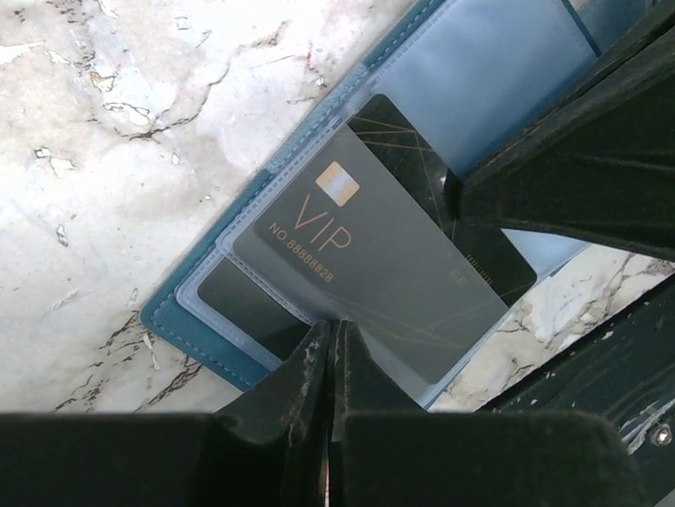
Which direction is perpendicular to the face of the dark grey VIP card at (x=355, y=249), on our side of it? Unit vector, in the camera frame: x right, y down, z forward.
x=0.22, y=0.23, z=-0.95

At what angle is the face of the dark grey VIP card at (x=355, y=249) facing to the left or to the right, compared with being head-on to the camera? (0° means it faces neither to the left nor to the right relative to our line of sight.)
15° right

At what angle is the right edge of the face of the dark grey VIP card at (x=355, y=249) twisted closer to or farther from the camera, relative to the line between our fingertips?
14° farther

